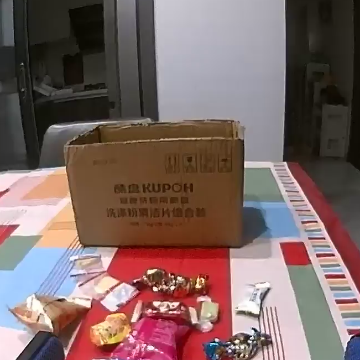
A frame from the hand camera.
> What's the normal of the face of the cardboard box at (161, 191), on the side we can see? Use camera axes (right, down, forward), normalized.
x=-0.11, y=0.35, z=-0.93
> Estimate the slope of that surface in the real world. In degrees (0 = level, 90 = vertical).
89 deg.
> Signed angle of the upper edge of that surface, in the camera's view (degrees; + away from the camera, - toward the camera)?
-23
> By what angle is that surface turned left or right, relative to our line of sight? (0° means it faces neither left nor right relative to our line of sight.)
10 deg left.
